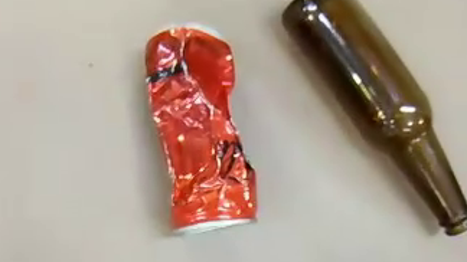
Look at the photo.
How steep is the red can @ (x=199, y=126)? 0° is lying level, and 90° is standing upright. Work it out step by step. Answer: Ends: upper (x=177, y=26); lower (x=219, y=227)
Axis, lower to upper (right, down, forward): [-0.20, -0.94, 0.27]
Up: [0.28, -0.30, -0.91]
Result: 1 degree
